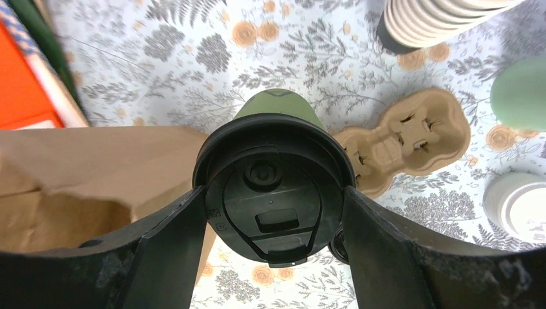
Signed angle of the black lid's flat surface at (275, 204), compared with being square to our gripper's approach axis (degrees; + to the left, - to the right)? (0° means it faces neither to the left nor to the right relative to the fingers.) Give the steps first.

Normal (right, down, forward): [-0.02, 0.46, -0.89]
Fingers: [0.01, -0.76, 0.65]
Result: 1

